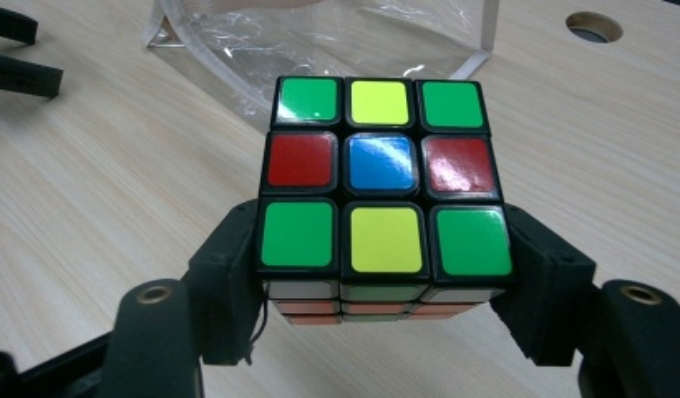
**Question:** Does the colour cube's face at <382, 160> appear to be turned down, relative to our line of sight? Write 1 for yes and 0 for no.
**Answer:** 0

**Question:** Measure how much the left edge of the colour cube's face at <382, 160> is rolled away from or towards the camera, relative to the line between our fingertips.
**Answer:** 1 deg towards

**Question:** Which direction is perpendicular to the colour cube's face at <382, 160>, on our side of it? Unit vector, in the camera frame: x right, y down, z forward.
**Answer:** x=0.01, y=-0.45, z=-0.89

